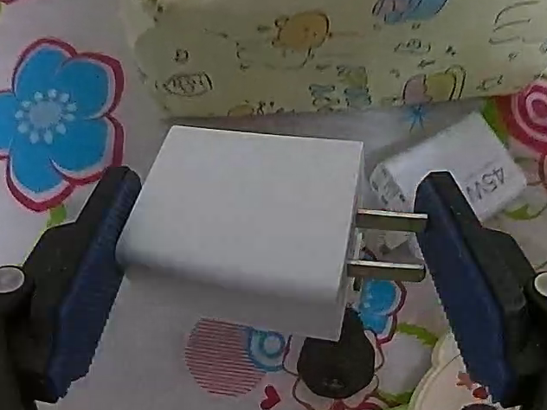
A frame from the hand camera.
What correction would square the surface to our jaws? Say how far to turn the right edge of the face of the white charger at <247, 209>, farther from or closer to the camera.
turn it 6° farther from the camera
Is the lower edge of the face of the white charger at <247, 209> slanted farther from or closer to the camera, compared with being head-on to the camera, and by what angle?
26° closer
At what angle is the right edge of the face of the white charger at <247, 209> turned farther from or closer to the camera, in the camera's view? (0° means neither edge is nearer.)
8° closer
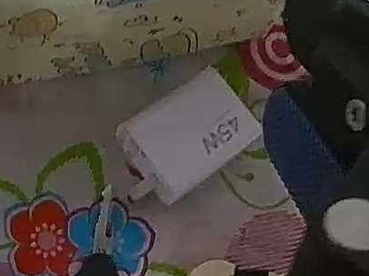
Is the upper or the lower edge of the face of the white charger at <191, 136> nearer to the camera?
lower
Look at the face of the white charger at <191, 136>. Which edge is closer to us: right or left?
left
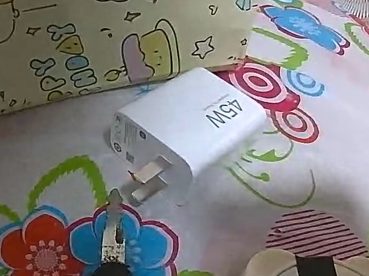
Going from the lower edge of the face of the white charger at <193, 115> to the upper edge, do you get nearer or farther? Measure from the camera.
farther
